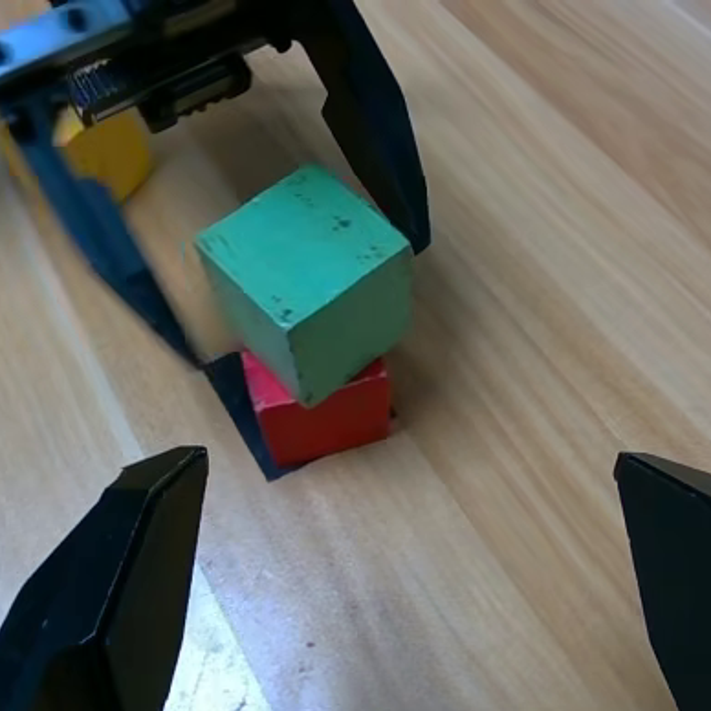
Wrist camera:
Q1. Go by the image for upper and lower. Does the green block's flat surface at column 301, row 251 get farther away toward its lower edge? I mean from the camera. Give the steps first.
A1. Normal (right, down, forward): (-0.09, -0.57, -0.82)
Result: No.

